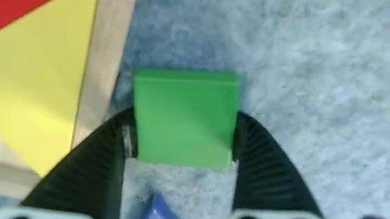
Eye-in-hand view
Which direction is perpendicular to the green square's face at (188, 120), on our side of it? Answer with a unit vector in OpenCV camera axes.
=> [-0.02, 0.56, -0.83]
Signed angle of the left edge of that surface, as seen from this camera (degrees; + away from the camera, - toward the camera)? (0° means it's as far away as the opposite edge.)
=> 3
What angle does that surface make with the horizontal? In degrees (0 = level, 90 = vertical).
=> 5°.
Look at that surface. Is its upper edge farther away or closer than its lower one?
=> Closer.
